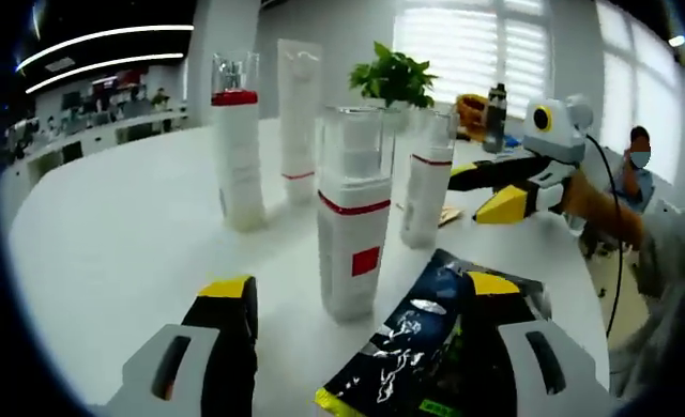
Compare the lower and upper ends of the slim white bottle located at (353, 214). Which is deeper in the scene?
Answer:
lower
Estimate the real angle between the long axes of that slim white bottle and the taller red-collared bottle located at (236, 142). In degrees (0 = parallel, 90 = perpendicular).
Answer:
2°
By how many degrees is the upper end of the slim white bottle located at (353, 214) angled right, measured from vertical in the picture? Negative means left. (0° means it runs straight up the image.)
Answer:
3
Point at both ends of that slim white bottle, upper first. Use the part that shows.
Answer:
(358, 107) and (347, 320)
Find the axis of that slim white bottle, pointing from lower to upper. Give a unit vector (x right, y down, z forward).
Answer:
[0.03, -0.91, -0.41]
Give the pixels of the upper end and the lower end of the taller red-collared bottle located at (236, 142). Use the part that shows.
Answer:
(237, 53) and (247, 231)
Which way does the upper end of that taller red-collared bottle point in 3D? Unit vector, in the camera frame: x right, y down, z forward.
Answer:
[0.02, -0.90, -0.44]
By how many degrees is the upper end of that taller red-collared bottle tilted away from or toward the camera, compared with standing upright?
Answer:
away by 3°
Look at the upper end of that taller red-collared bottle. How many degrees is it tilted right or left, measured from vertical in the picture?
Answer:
left by 3°
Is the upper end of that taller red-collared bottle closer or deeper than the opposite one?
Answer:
closer
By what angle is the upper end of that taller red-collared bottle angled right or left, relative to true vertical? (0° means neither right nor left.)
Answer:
left by 1°
